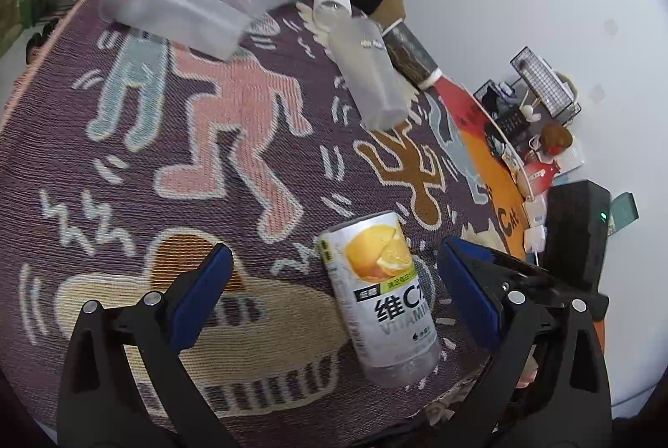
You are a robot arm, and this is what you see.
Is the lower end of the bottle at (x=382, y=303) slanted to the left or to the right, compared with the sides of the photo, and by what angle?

20 degrees to the right.

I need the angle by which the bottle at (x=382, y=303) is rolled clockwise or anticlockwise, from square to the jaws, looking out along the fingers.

23 degrees anticlockwise.

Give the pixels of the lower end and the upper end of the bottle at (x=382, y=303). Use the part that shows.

(x=411, y=384) and (x=351, y=220)

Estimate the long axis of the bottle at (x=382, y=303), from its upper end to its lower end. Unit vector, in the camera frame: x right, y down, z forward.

(0.33, 0.94, -0.13)

